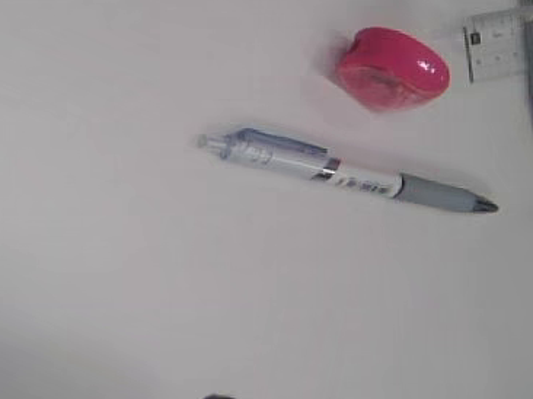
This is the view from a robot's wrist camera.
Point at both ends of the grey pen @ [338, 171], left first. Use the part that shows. [200, 135] and [496, 212]
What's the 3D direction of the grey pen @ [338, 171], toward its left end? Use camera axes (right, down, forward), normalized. (-0.87, -0.24, -0.43)
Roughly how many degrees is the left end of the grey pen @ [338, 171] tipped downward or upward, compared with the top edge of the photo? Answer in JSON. {"direction": "up", "degrees": 15}
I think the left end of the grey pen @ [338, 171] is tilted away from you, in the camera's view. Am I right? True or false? false
